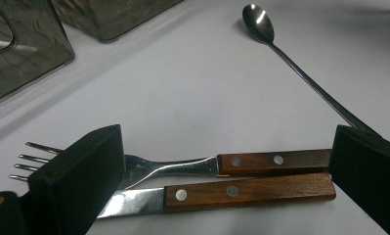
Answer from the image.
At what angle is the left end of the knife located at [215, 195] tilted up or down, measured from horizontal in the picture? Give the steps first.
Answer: Ends: left [99, 206]; right [332, 183]
Result: Down by 6 deg.
